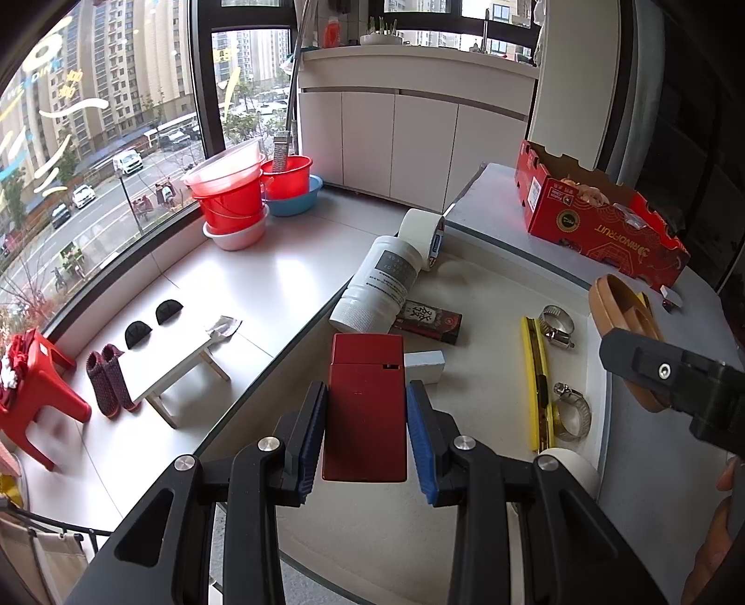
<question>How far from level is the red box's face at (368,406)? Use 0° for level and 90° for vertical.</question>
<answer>9°</answer>
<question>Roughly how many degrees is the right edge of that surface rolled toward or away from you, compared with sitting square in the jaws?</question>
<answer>1° toward me</answer>
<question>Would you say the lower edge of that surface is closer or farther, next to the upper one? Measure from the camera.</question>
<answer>closer</answer>
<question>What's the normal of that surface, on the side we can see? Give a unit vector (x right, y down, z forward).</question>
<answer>(0.01, -0.56, -0.83)</answer>
